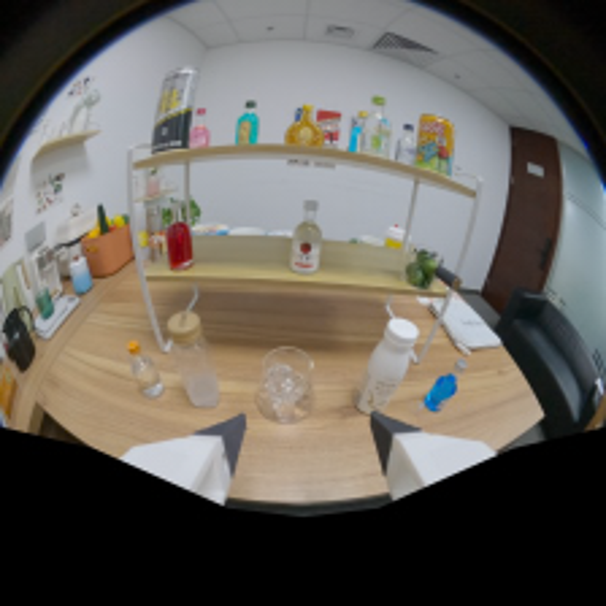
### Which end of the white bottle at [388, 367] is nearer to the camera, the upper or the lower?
upper

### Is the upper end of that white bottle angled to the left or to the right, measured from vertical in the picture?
right

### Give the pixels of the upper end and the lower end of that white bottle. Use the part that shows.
[406, 320] and [367, 412]

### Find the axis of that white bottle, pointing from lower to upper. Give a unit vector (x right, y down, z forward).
x=0.12, y=-0.89, z=-0.44

